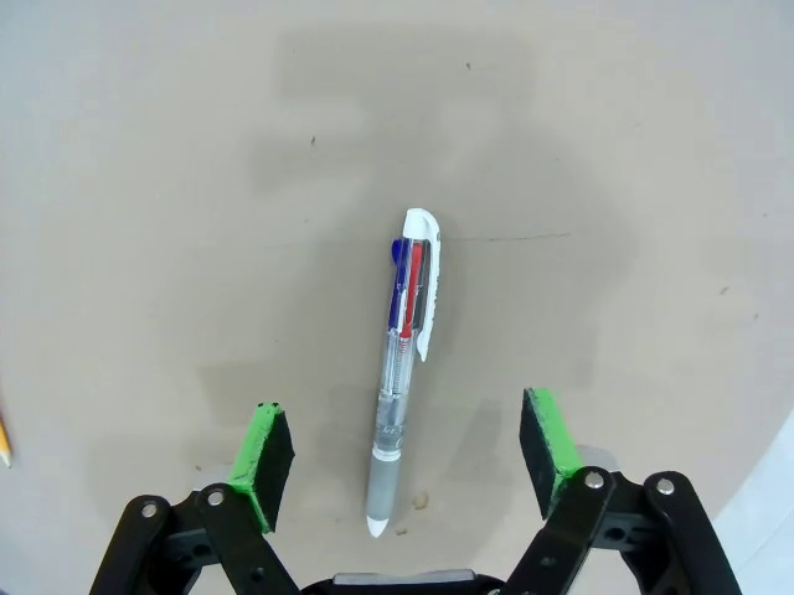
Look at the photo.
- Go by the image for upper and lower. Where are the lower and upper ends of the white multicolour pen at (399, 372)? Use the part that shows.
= (372, 535) and (426, 209)
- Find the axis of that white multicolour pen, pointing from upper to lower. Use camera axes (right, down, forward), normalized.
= [-0.14, 0.92, 0.37]
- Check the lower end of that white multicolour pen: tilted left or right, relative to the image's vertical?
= Left.
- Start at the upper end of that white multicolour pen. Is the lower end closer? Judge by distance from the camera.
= No.
